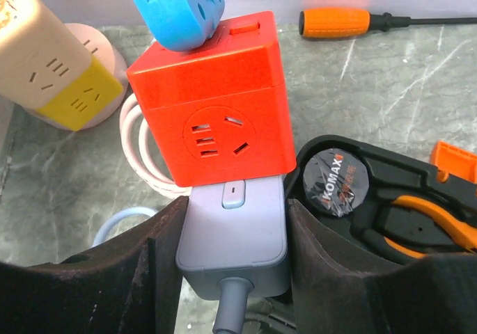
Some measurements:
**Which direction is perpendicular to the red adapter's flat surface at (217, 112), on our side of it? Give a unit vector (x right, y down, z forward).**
[-0.04, 0.60, -0.80]

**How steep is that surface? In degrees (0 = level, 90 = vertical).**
49 deg.

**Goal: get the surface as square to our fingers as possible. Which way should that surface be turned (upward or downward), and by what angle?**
Turn it down by 13 deg.

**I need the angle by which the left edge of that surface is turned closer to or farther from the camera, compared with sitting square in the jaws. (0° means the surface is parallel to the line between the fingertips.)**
0 deg.

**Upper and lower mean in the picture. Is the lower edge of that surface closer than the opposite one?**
No.

